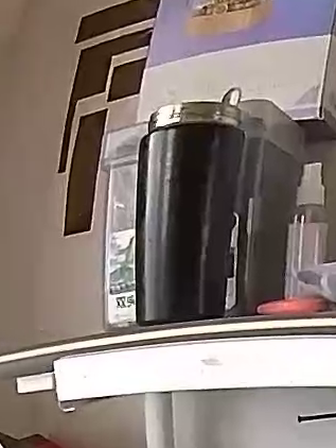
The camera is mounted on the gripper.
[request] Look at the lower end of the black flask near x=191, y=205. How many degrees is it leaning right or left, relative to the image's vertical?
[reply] 2 degrees left
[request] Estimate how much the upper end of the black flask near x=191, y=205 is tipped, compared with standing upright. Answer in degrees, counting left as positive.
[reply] 2
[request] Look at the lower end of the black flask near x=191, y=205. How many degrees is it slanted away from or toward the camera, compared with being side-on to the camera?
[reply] 8 degrees toward
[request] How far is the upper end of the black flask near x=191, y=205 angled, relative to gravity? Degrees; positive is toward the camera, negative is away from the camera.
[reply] 2
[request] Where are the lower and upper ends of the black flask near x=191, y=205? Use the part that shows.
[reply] x=191, y=321 and x=200, y=91
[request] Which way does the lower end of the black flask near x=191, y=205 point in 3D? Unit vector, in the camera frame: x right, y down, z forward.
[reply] [0.05, 0.99, -0.10]
